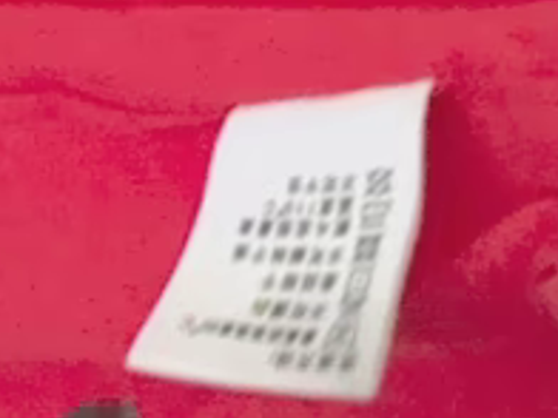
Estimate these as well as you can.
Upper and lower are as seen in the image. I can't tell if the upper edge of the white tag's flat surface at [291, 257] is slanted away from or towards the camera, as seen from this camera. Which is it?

Away

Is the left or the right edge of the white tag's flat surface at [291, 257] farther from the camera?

Left

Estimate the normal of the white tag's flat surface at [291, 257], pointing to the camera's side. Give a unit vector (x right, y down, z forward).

[-0.50, -0.30, -0.81]

